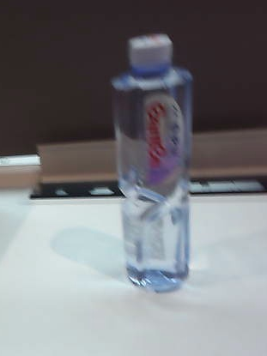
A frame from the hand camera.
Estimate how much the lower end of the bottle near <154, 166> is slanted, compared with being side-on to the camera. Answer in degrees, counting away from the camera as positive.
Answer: 27
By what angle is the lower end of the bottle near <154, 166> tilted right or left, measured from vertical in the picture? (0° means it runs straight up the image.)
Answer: 3 degrees right
